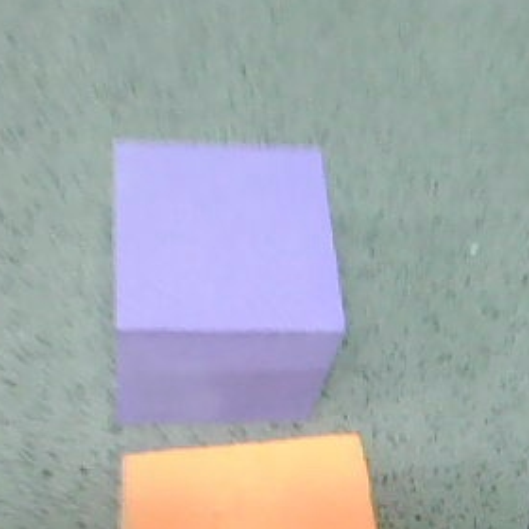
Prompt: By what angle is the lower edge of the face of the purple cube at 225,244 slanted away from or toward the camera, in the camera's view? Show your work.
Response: Normal (right, down, forward): x=0.13, y=-0.53, z=-0.84
Result: toward by 33 deg

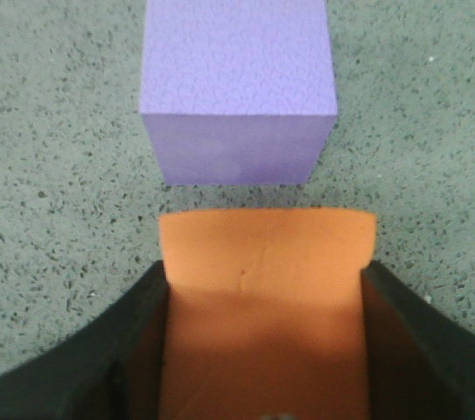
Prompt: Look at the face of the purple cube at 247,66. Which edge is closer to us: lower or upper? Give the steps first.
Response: Normal (right, down, forward): x=0.00, y=-0.33, z=-0.94
Result: lower

